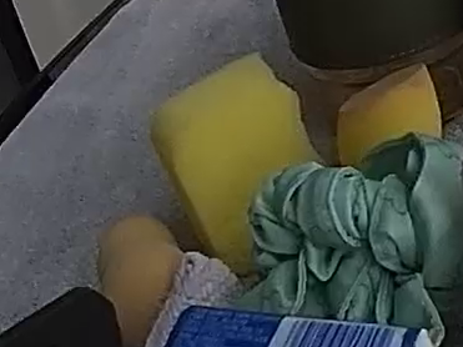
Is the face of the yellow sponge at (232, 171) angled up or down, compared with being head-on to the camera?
Down.

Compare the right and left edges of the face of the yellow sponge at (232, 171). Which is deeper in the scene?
Right.

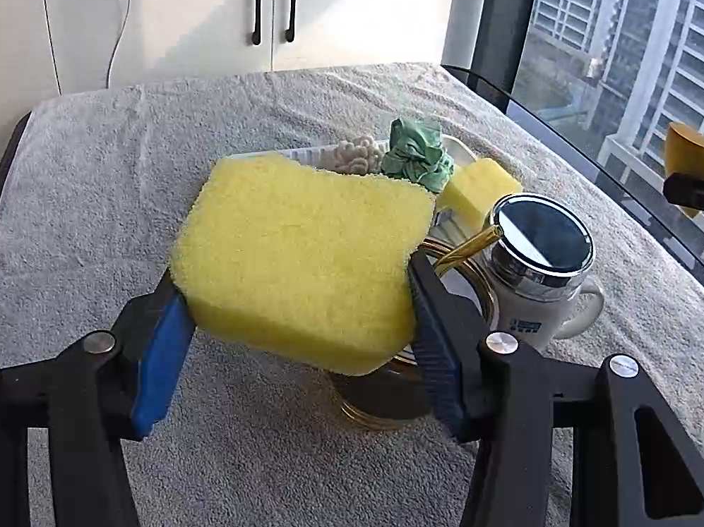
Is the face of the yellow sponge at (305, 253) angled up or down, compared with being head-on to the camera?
Up.

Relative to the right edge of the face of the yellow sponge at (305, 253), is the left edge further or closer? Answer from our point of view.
Closer.

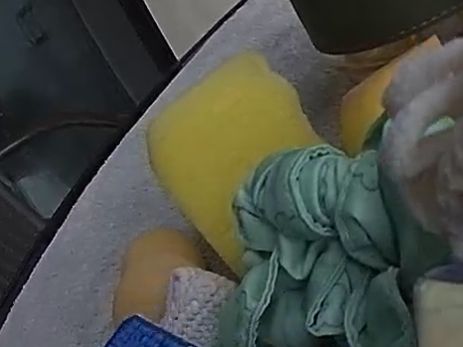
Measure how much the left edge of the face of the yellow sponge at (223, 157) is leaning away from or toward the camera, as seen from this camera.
Toward by 8°.

